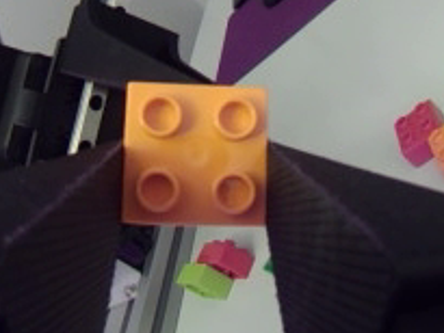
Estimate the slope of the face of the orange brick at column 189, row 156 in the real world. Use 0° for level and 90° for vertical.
69°
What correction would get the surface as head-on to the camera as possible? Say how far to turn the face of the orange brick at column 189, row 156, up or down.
Turn it 6° up
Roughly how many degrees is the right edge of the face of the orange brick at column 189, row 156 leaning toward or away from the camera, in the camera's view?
4° toward the camera
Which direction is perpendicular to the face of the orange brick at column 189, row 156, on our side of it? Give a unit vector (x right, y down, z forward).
x=0.00, y=0.12, z=-0.99
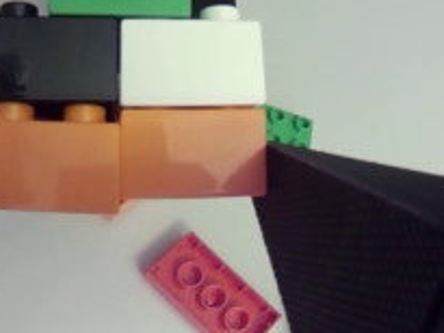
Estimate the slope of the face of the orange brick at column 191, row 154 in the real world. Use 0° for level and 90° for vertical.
26°
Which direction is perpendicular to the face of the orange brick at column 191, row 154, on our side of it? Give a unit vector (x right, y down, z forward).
x=0.26, y=0.02, z=-0.96
